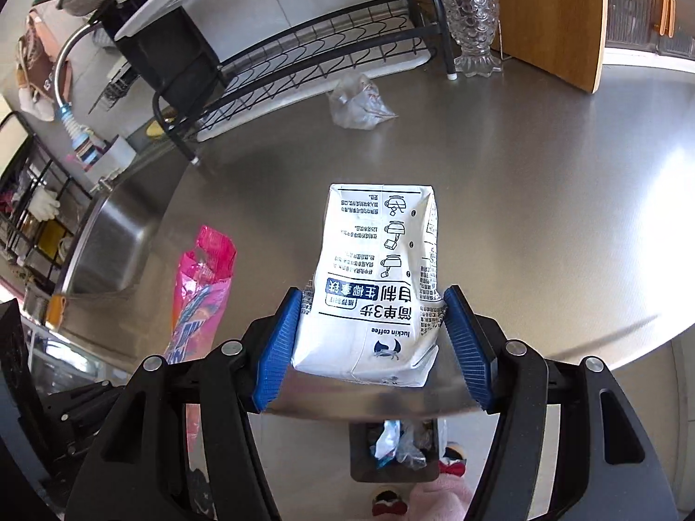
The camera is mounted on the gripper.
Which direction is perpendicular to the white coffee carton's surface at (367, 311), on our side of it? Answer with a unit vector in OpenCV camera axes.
[-0.17, -0.39, -0.91]
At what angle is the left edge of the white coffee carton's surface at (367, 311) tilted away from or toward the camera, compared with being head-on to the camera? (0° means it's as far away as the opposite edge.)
away by 6°
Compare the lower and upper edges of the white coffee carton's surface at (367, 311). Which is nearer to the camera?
lower
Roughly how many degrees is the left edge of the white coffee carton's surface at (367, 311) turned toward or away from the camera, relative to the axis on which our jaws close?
away by 6°
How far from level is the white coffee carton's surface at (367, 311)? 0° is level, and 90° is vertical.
12°
